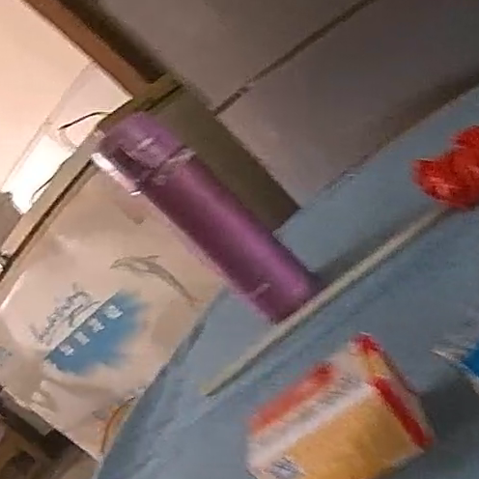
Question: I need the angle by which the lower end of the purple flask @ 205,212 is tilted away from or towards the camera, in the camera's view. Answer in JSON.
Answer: {"direction": "away", "degrees": 9}

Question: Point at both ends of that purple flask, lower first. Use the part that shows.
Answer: 297,309 and 112,118

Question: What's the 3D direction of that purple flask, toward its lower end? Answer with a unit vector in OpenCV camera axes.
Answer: (0.66, 0.72, 0.22)

